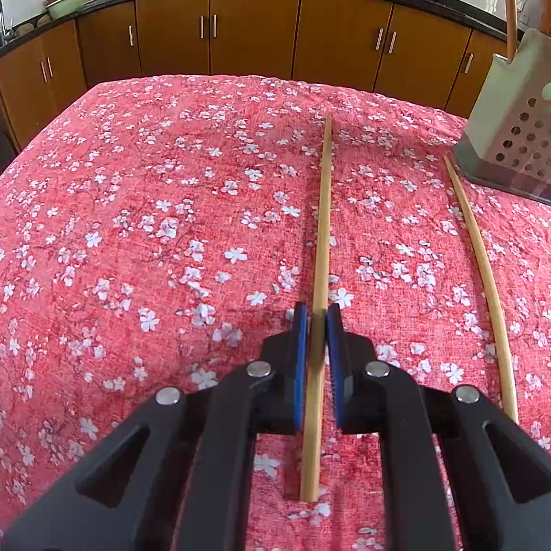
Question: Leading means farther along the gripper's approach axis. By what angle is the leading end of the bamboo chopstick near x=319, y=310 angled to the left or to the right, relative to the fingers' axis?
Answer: 4 deg to the right

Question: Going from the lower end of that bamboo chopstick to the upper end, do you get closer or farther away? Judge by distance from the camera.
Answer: Farther away

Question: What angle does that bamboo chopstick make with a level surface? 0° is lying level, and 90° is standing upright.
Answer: 0 deg

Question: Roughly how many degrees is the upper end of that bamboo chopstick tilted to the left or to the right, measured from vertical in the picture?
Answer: 3 deg to the right

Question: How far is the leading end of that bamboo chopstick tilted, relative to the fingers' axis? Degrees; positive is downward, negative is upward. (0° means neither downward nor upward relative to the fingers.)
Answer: -36

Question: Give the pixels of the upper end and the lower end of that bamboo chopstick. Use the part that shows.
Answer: x=328, y=115 and x=308, y=502

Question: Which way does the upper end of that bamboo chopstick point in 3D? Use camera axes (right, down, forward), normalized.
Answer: x=0.13, y=-0.84, z=0.52

